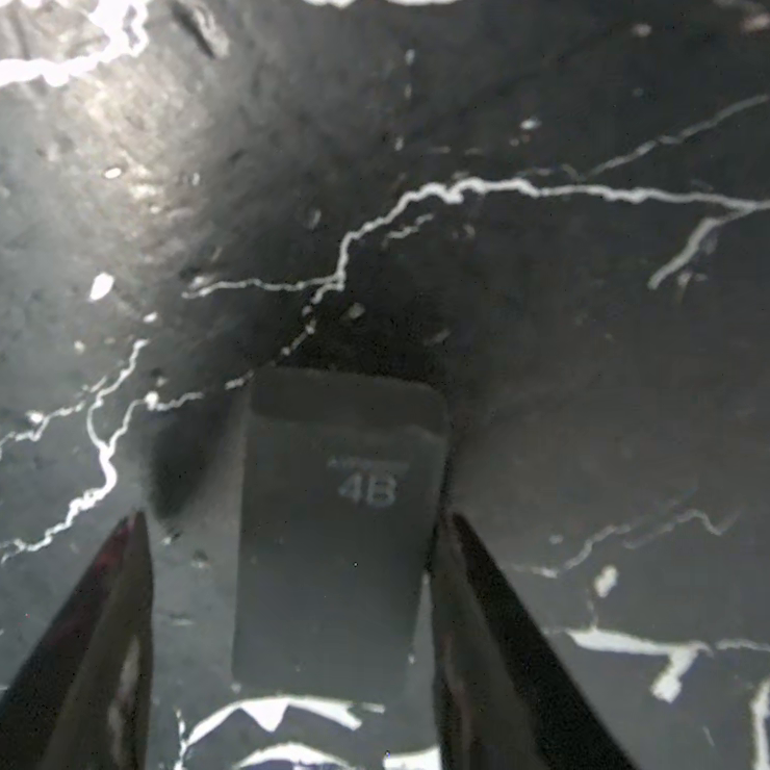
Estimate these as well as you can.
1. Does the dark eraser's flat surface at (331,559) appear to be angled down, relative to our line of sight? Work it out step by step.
Normal (right, down, forward): x=0.04, y=0.57, z=-0.82
Result: yes
